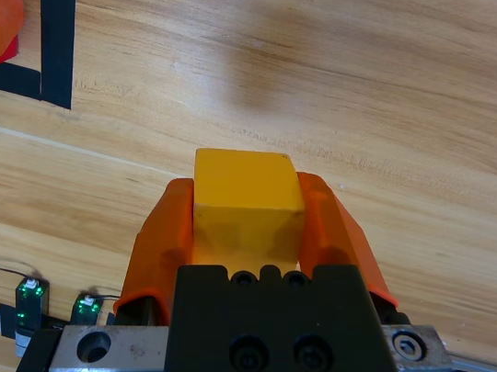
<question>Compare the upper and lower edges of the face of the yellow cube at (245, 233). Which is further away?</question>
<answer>lower</answer>
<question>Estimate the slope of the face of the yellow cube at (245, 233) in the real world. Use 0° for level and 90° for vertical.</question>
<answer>7 degrees</answer>
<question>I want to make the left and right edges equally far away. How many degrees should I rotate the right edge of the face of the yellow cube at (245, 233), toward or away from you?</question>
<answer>turn it 5 degrees toward me</answer>
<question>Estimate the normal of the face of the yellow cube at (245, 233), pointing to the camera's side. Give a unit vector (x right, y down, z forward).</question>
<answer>[0.07, 0.55, -0.83]</answer>
